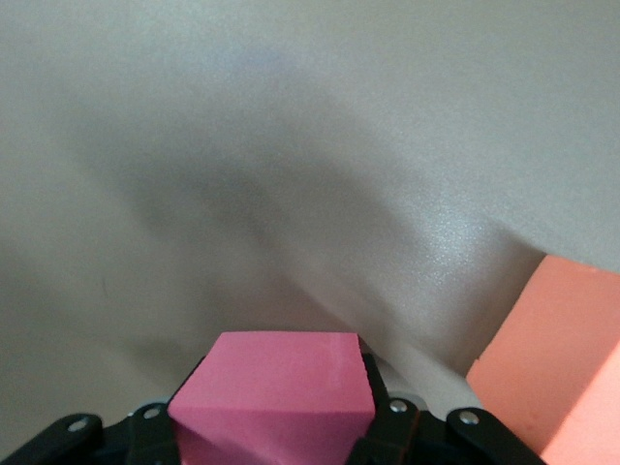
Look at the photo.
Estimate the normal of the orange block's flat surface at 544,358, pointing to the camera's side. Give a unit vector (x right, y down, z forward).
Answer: [-0.84, -0.54, 0.01]
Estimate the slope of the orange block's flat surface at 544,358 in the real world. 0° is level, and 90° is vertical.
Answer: 87°
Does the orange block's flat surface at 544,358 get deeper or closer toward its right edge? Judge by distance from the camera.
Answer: closer
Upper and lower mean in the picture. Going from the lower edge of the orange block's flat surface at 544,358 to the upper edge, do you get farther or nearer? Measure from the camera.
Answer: farther
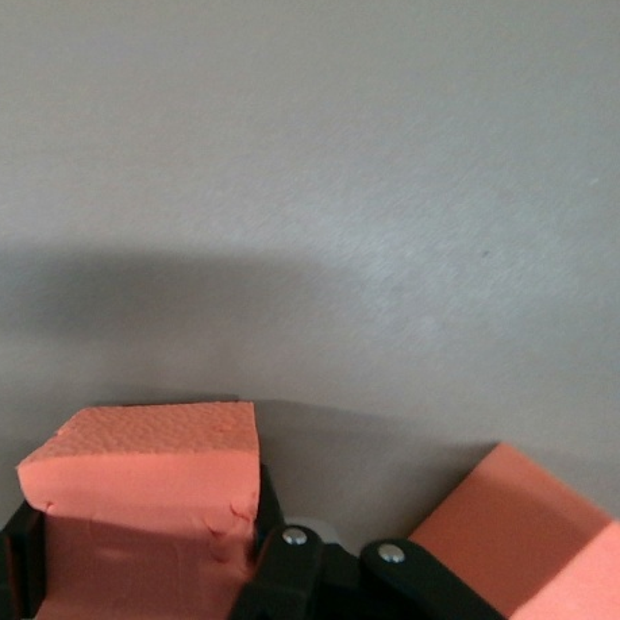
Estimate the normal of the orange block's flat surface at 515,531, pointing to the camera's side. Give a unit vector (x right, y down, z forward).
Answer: [-0.73, -0.67, -0.14]
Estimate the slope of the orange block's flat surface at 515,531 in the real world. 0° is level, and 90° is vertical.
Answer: 88°
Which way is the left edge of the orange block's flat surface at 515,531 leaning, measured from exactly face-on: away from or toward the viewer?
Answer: away
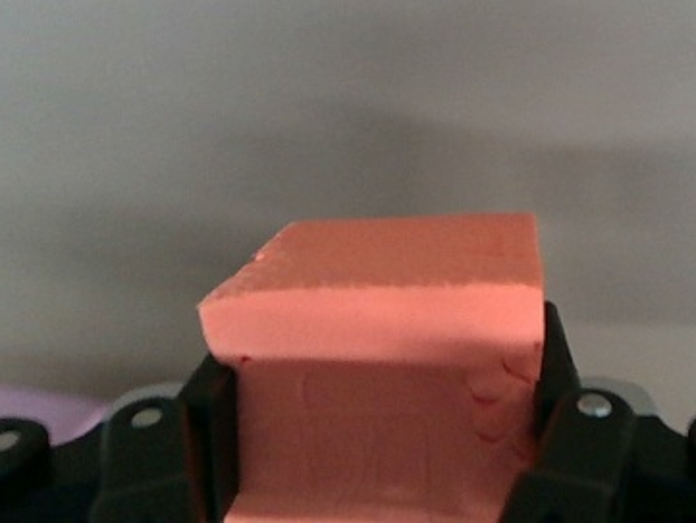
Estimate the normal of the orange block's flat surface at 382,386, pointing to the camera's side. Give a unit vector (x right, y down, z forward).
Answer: [-0.13, 0.37, -0.92]
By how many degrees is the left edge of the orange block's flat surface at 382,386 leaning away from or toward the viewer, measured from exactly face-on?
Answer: away by 5°
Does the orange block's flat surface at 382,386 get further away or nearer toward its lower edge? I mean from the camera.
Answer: further away
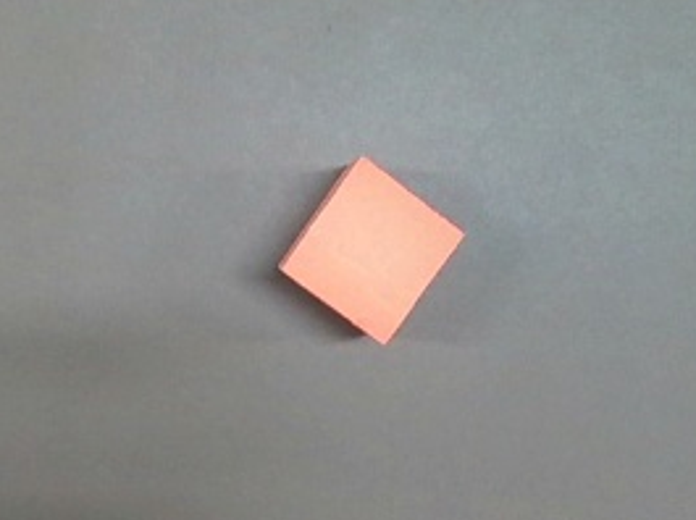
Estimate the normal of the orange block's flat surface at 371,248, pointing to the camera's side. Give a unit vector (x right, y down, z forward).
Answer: [0.09, 0.03, -1.00]
